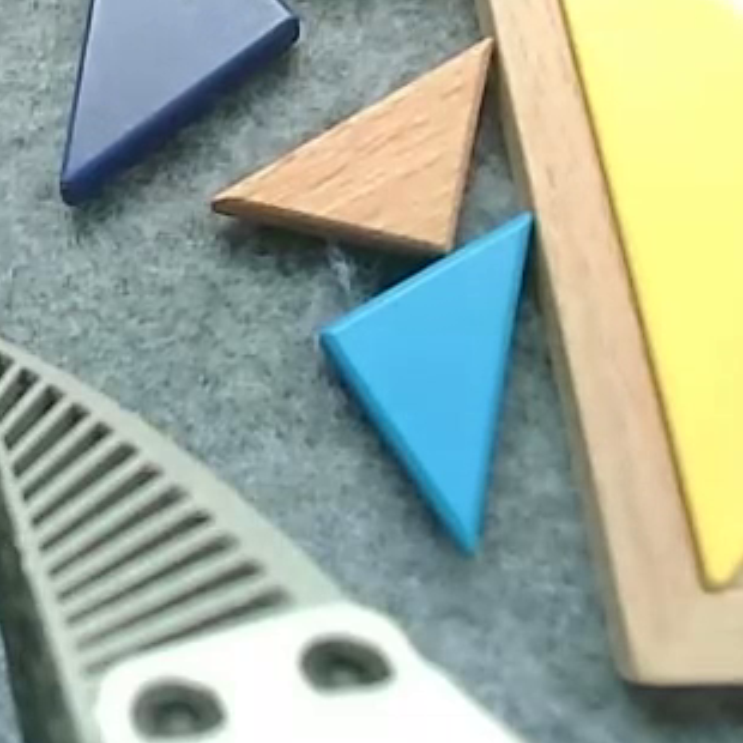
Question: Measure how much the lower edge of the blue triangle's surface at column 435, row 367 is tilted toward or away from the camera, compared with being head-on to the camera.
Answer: Toward by 10 deg.

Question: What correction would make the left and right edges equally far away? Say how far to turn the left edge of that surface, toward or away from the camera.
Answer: Turn it away from the camera by 4 deg.

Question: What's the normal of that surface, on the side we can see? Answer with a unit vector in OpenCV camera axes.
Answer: x=0.02, y=-0.16, z=-0.99

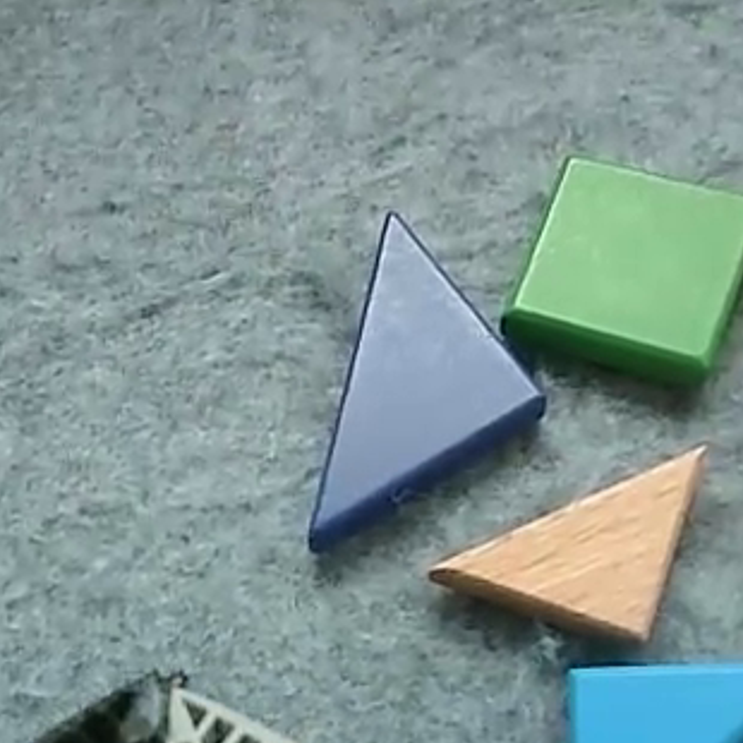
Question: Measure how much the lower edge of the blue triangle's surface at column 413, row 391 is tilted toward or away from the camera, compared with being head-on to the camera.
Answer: Toward by 27 deg.

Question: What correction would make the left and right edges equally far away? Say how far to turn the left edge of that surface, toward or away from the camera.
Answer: Turn it toward the camera by 1 deg.

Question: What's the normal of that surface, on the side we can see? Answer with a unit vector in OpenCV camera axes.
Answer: x=-0.05, y=-0.47, z=-0.88

